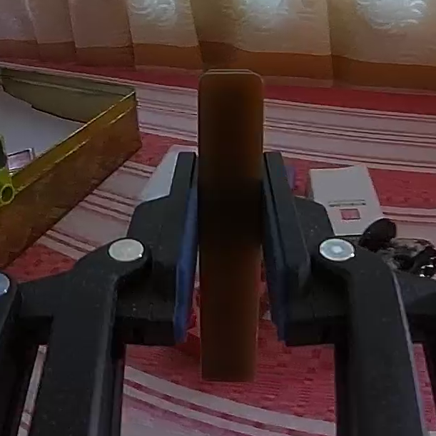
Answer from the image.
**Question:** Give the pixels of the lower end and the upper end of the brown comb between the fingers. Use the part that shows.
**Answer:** (231, 382) and (230, 45)

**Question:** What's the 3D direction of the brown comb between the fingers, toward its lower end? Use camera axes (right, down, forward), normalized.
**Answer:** [0.01, 0.95, 0.31]

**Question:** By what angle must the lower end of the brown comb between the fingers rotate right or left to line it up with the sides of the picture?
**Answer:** 0 degrees

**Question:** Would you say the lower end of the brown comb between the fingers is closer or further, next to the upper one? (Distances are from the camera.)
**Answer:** Further

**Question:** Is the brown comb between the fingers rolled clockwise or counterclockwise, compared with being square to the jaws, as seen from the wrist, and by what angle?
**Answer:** 1 degree counterclockwise

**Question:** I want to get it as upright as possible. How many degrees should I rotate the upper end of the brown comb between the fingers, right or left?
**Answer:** Turn it 1 degree left

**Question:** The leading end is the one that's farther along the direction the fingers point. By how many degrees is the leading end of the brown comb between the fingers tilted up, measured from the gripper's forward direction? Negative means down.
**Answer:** 71

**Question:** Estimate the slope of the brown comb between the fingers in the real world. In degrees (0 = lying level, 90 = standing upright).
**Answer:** 70 degrees

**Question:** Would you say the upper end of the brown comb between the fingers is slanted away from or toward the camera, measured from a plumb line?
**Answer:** Away from the camera

